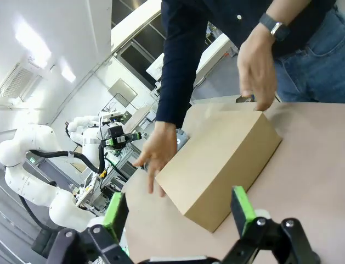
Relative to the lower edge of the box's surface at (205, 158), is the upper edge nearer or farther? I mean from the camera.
farther
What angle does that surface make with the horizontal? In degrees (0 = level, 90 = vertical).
1°
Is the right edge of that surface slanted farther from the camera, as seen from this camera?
no
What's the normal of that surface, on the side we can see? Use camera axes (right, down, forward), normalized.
(-0.70, -0.66, -0.28)
